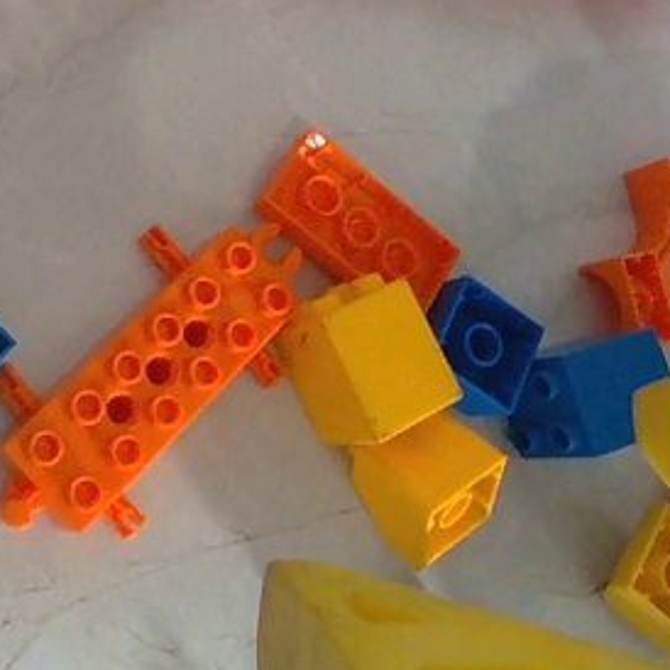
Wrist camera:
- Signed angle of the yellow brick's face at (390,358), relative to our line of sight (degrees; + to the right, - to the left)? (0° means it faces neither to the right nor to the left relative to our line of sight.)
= 34
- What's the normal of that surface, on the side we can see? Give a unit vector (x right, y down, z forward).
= (0.52, -0.16, -0.84)
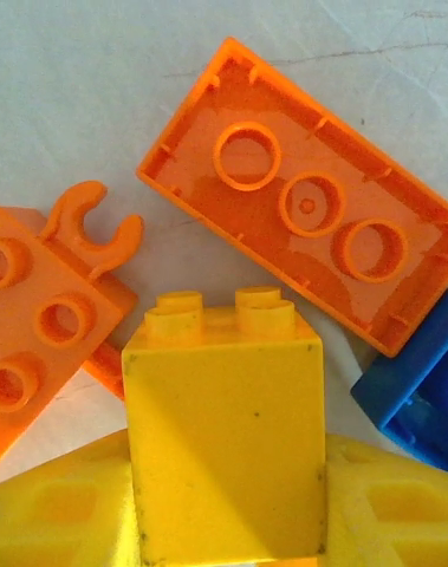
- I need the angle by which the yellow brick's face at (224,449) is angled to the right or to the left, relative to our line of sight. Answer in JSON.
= {"direction": "right", "degrees": 2}
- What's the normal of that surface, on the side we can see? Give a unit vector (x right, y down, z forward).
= (0.03, 0.08, -1.00)
